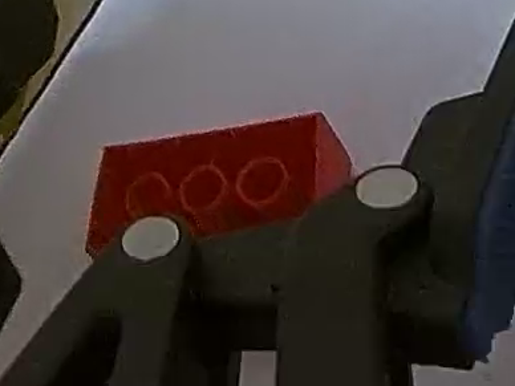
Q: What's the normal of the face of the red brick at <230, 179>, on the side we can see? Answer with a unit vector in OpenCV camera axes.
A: (-0.46, -0.48, -0.75)
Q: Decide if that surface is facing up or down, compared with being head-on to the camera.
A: up
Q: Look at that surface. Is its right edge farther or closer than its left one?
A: closer
